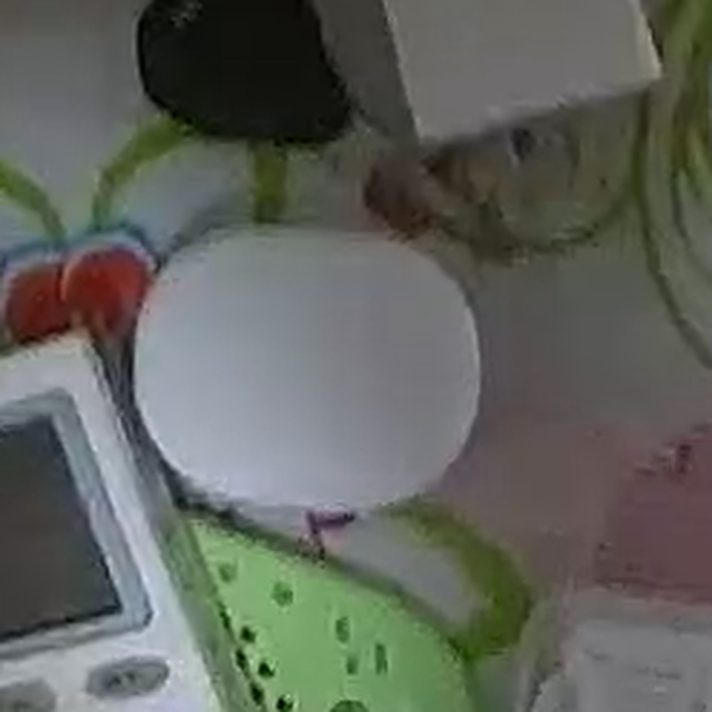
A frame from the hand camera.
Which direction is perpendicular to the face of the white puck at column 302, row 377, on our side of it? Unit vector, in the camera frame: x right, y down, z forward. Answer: x=-0.14, y=0.04, z=-0.99
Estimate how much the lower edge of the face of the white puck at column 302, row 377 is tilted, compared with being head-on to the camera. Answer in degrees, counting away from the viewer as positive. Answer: 3
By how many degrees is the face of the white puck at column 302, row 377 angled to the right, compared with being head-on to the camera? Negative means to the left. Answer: -10
